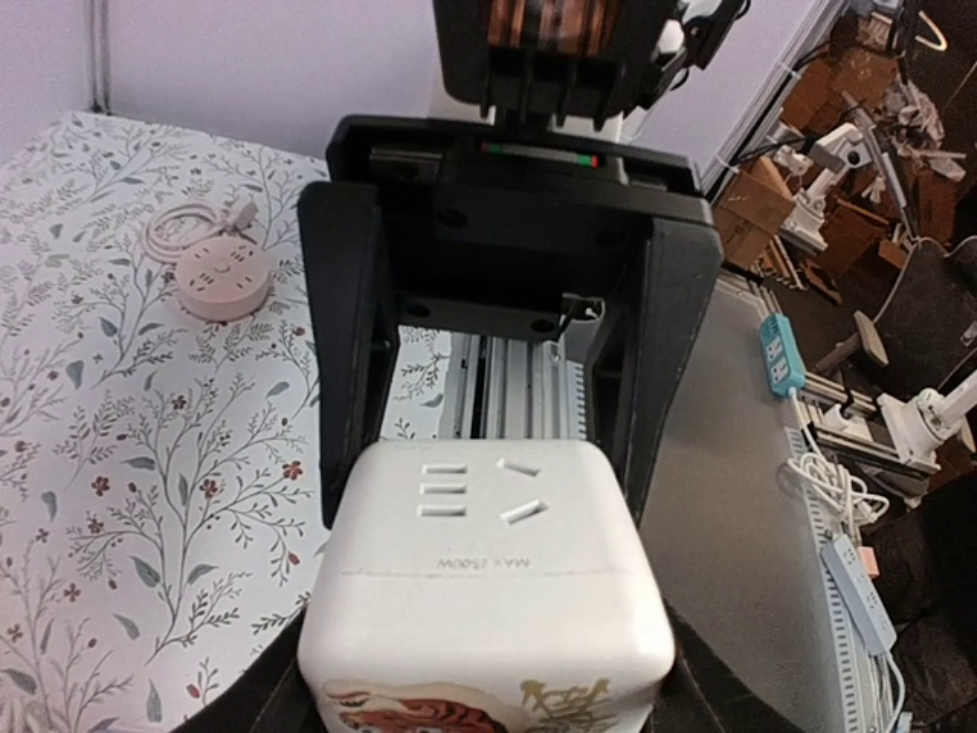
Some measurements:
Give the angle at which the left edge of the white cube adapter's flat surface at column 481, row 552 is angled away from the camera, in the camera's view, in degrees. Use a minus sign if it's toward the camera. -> -1
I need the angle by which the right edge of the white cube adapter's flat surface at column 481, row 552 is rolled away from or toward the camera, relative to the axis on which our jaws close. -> away by 1°
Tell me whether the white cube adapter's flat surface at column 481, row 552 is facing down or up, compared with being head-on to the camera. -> up
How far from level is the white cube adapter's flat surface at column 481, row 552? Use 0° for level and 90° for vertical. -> 31°
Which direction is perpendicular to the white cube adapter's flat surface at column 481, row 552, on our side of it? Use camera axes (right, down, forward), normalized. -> (0.02, -0.91, -0.42)
